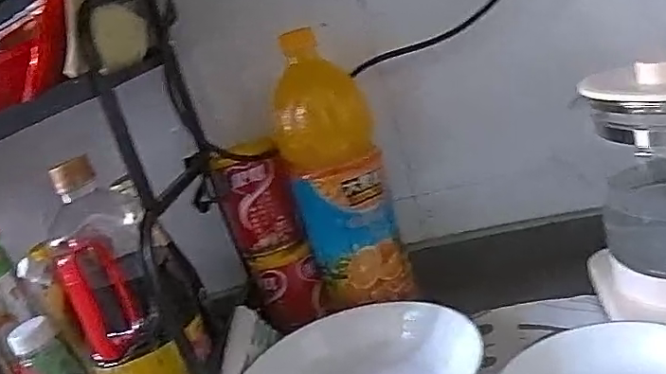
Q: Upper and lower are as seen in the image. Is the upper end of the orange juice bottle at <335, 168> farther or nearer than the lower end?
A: Nearer.
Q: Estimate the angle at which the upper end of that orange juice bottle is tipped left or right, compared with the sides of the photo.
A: Left by 14°.
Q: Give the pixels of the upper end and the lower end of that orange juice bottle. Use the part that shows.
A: <300, 28> and <370, 309>
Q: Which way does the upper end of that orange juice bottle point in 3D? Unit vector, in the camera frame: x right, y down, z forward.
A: (-0.24, -0.95, -0.18)
